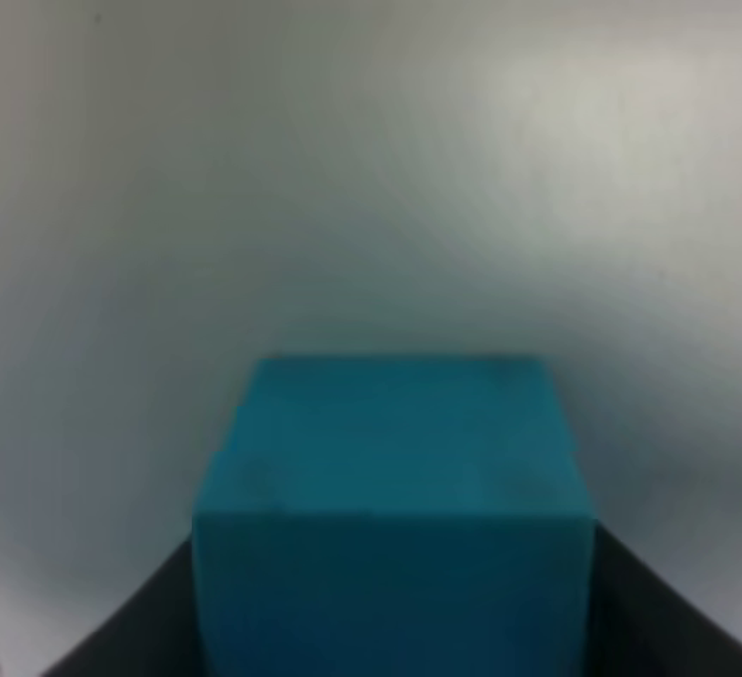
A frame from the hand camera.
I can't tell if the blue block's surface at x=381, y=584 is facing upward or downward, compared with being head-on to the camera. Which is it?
downward
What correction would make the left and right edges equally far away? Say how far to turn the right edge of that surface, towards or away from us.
turn it 1° away from us
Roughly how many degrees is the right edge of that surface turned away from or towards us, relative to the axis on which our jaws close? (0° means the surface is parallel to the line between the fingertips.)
1° towards us
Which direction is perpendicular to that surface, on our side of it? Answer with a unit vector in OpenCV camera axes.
(-0.03, 0.21, -0.98)
